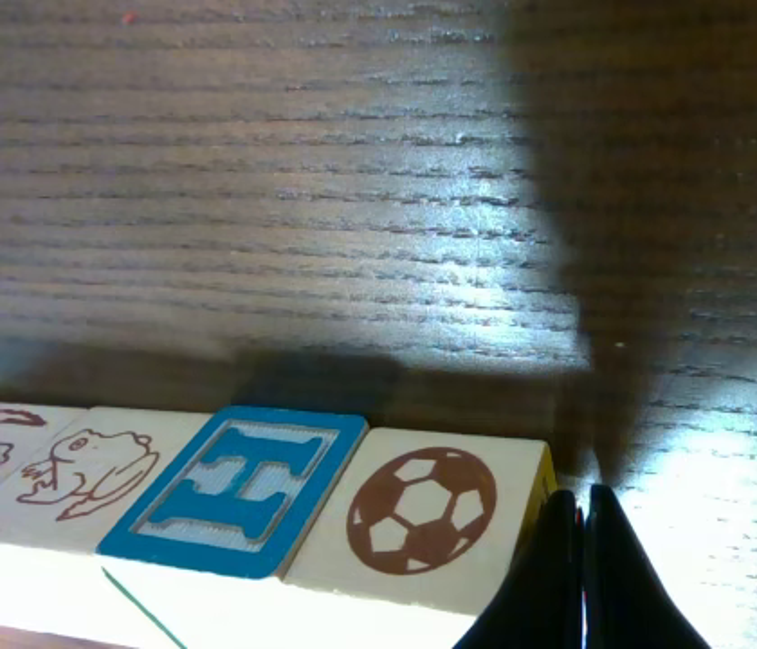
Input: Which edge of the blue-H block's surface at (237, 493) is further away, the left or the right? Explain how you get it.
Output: Normal (right, down, forward): (-0.34, -0.70, -0.63)
Result: Left
